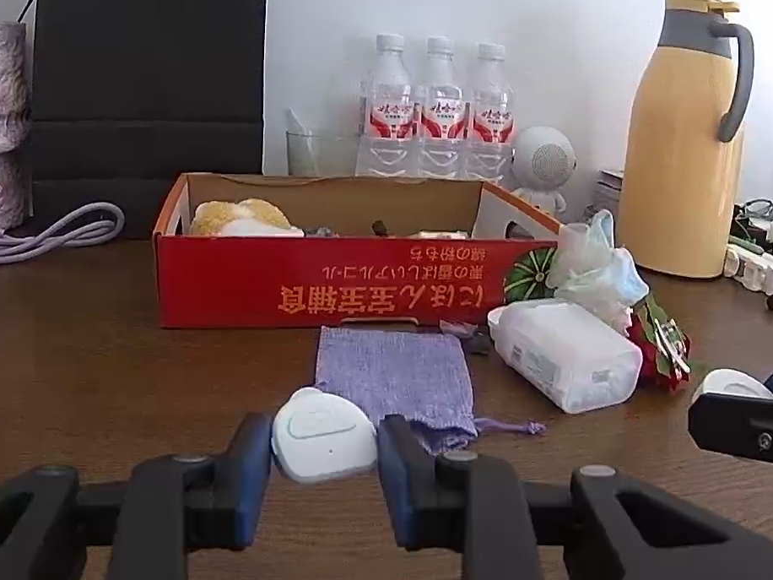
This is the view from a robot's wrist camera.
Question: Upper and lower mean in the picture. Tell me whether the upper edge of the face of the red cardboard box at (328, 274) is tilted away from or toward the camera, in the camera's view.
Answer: toward

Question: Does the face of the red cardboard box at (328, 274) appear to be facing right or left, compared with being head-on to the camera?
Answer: right

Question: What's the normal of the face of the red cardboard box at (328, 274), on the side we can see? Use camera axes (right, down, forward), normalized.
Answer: x=0.22, y=0.40, z=-0.89

